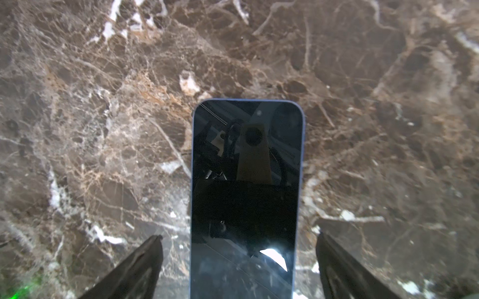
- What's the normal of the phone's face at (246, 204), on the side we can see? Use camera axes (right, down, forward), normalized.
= x=-0.05, y=0.07, z=-1.00
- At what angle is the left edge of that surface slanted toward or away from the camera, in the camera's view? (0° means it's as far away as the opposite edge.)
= 1 degree away
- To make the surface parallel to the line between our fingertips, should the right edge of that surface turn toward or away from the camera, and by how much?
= turn it 4 degrees away from the camera
